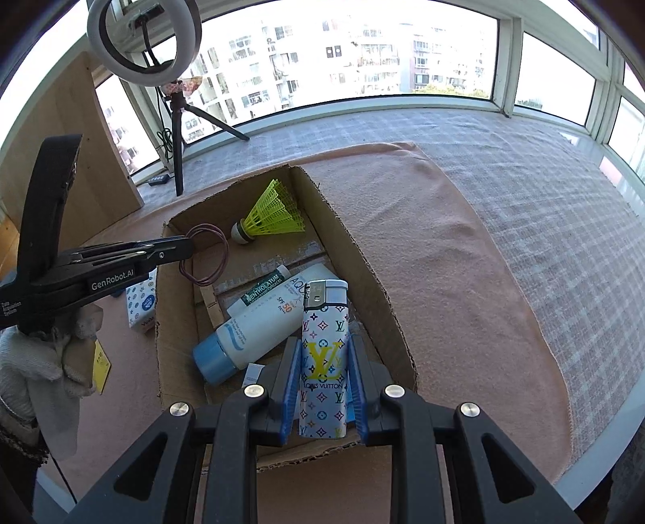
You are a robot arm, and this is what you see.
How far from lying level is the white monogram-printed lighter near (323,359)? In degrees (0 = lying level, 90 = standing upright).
9°

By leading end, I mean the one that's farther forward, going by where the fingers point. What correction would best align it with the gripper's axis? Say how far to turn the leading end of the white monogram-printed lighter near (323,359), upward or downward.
turn it 52° down

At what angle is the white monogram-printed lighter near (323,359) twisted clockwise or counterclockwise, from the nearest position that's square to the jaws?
2° CW

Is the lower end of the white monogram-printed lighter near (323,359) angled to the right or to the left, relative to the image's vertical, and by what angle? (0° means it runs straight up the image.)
2° left

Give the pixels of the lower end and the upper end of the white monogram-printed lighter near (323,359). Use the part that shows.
(321,438) and (326,279)

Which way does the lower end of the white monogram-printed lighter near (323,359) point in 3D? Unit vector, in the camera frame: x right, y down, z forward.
x=-0.04, y=0.89, z=-0.46

